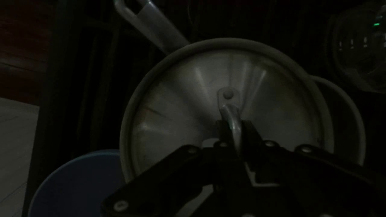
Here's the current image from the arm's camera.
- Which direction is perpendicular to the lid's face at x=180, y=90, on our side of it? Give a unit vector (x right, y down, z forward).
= (-0.10, -0.03, -0.99)
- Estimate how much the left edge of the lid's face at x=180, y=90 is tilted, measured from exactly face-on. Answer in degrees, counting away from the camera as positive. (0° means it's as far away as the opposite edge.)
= 9
